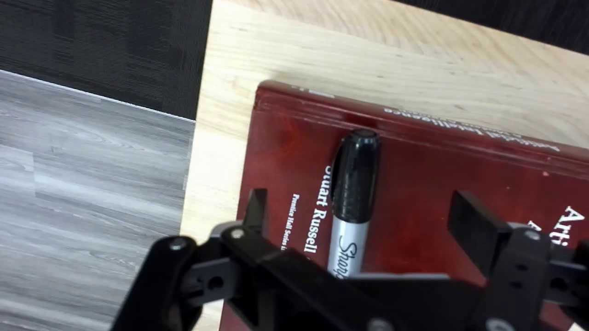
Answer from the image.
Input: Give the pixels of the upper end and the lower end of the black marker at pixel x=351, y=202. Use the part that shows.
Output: x=358, y=128 and x=345, y=279
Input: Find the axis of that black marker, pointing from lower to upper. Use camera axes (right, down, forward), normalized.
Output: (0.03, -0.95, -0.32)
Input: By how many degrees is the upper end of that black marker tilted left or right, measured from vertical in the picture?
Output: Right by 5°.
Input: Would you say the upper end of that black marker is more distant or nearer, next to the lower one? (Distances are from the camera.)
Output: Nearer.
